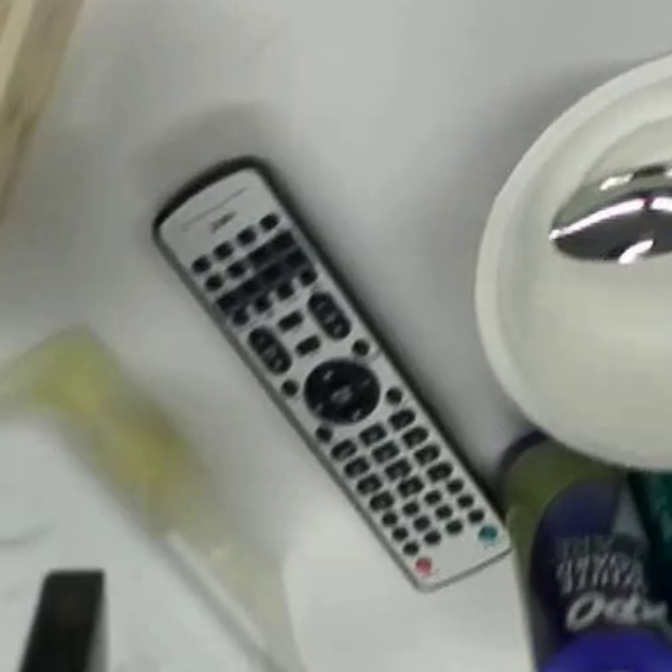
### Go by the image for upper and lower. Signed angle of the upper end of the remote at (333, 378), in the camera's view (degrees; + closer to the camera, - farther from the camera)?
23

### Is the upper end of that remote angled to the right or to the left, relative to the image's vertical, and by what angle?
35° left

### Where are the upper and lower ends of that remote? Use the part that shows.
(194, 181) and (473, 576)

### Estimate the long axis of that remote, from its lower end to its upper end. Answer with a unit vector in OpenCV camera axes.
[-0.53, -0.77, -0.36]

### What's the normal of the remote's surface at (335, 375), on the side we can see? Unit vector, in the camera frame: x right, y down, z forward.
[0.00, 0.43, -0.90]

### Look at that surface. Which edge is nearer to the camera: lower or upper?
Upper

